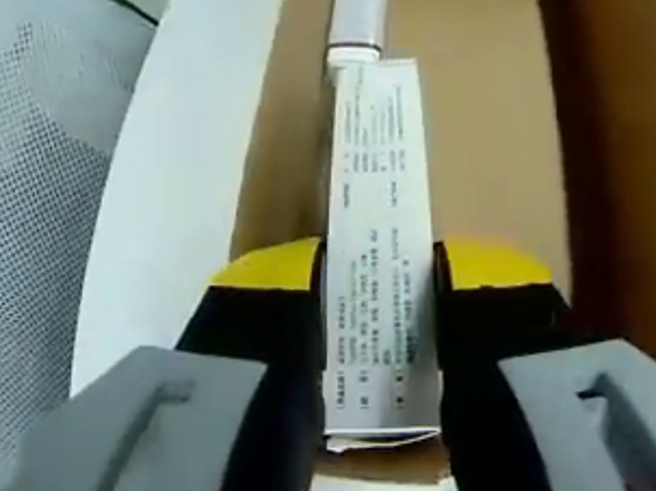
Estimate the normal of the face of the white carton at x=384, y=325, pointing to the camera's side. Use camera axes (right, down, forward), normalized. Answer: [-0.17, -0.40, -0.90]
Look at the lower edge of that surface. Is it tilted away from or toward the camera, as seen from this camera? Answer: toward
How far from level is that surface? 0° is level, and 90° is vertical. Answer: 14 degrees
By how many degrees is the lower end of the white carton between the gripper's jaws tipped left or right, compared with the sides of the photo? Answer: left by 1 degree
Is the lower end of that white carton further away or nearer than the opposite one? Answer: nearer
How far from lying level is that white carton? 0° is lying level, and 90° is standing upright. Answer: 11 degrees
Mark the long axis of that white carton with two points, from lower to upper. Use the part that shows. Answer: x=377, y=452 and x=384, y=61
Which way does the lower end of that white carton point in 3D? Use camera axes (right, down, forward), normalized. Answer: [-0.08, 0.94, -0.35]
